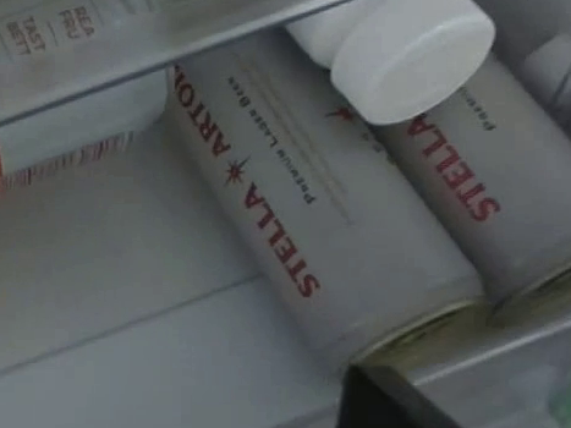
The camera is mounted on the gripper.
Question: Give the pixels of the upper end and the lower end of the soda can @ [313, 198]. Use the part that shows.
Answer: [208, 41] and [425, 363]

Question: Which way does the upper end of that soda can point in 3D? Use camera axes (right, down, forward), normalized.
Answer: x=-0.50, y=-0.81, z=0.30

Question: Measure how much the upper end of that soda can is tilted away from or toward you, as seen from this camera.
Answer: 18 deg away from me

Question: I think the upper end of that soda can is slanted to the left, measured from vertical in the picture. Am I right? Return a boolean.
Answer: true

